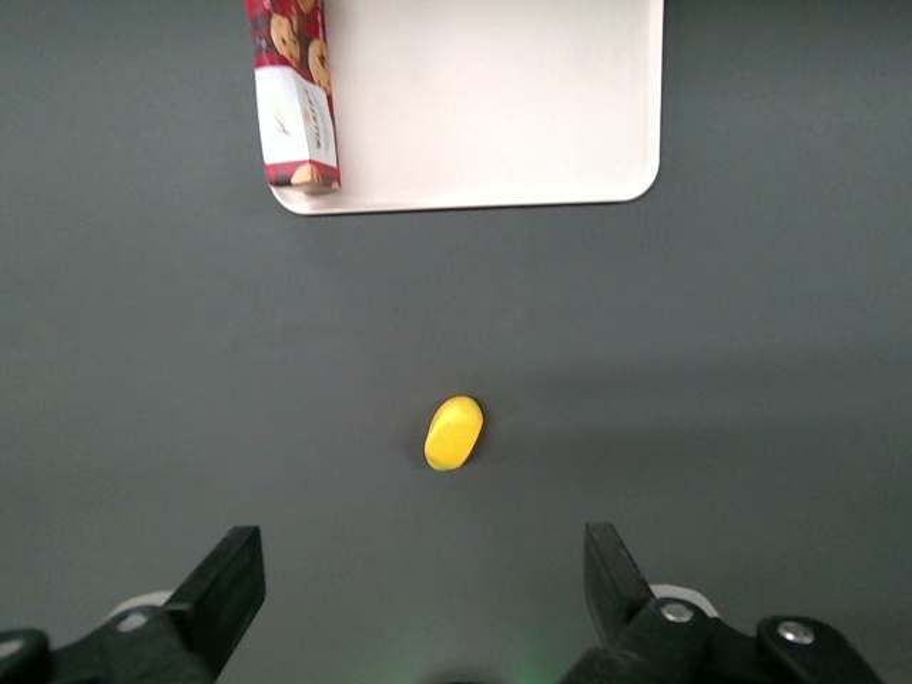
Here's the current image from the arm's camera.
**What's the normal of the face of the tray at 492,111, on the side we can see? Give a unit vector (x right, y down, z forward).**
x=-0.04, y=0.20, z=-0.98

